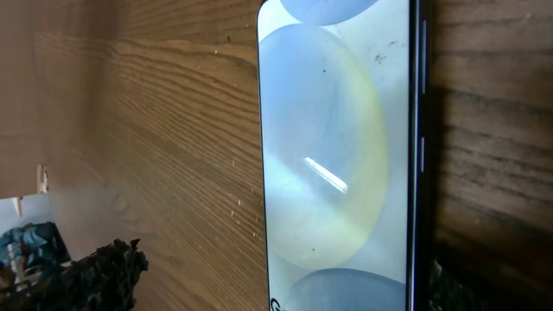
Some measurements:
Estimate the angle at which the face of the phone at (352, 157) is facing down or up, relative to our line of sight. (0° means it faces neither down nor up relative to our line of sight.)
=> Down by 9 degrees.
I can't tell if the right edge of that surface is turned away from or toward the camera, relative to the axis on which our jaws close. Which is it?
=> Toward.
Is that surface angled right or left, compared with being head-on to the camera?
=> Left.
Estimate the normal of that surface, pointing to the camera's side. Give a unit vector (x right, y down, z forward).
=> [-0.67, 0.13, -0.73]
